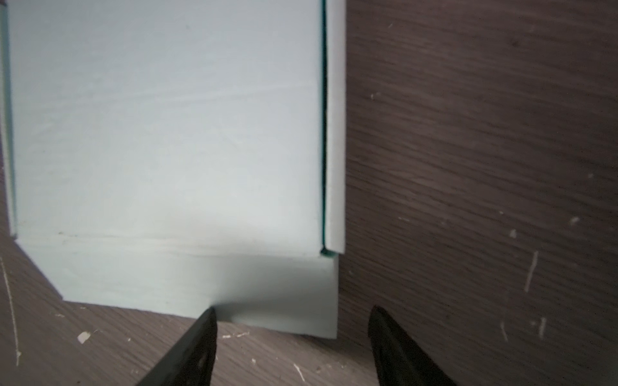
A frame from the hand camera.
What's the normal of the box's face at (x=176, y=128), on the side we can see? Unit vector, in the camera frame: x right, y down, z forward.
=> x=-0.13, y=0.17, z=-0.98
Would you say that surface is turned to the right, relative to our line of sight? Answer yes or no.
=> no
